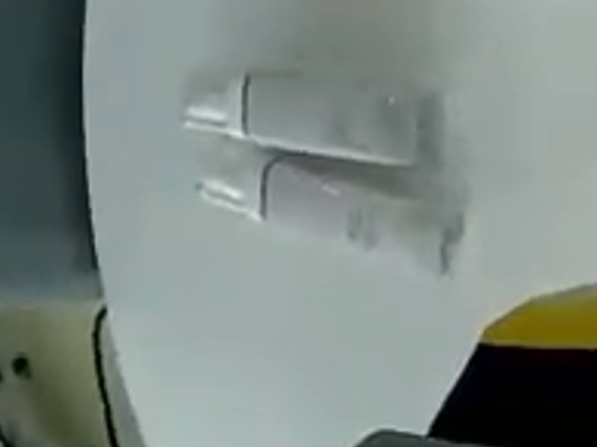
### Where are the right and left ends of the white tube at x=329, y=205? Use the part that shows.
x=459, y=239 and x=203, y=162

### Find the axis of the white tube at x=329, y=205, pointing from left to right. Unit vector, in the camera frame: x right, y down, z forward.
(0.83, 0.23, -0.50)

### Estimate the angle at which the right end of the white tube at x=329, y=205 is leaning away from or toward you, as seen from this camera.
29° toward.

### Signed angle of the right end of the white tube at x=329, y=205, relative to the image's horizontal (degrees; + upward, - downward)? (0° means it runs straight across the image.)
-17

